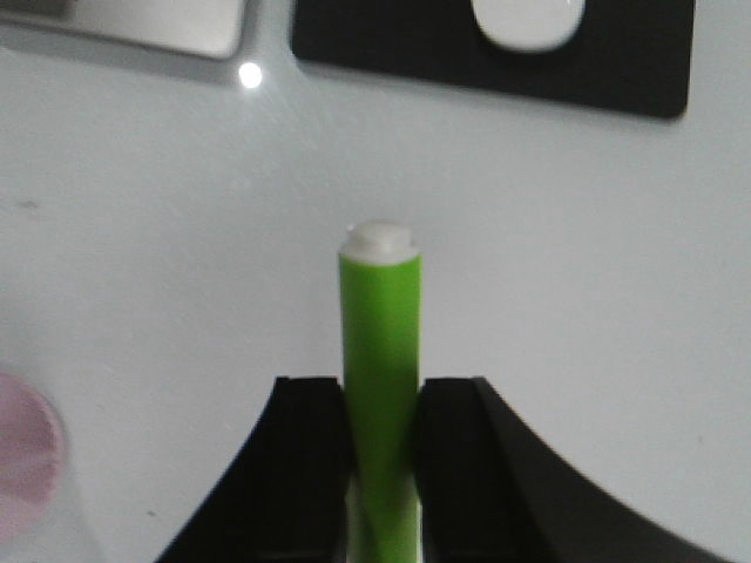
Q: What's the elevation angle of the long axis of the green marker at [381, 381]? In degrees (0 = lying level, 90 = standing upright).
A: 26 deg
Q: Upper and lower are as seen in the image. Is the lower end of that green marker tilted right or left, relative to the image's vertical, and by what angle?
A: 0 deg
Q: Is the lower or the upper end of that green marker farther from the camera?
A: lower
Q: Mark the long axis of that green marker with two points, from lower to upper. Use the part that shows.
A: [383, 562] and [380, 222]
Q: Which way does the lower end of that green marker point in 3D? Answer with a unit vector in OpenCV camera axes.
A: (0.01, 0.94, 0.34)
